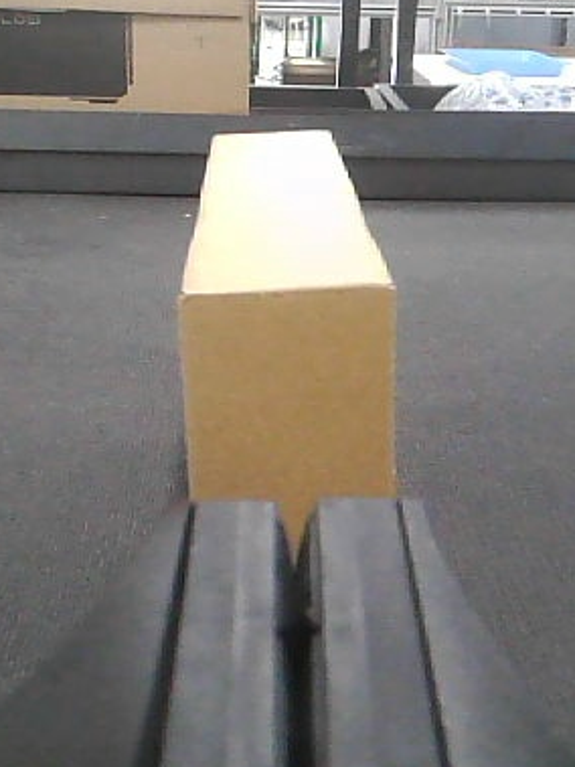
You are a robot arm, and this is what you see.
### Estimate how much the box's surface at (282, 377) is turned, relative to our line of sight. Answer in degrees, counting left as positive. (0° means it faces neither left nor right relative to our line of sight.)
-7

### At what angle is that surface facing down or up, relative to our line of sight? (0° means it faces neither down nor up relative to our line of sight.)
52 degrees down

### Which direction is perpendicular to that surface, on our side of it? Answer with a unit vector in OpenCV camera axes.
(0.08, 0.79, -0.61)

